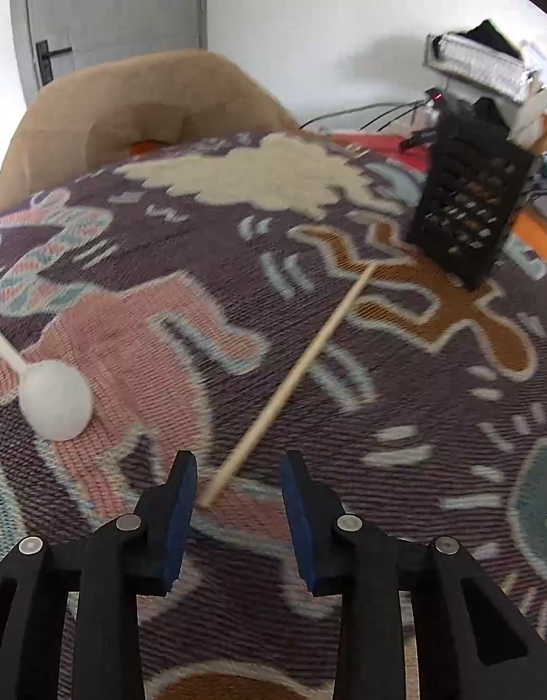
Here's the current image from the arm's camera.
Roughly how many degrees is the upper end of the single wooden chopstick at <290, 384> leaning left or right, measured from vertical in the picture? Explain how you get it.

Ends: upper <375, 258>; lower <198, 507>
Result: 35° right.

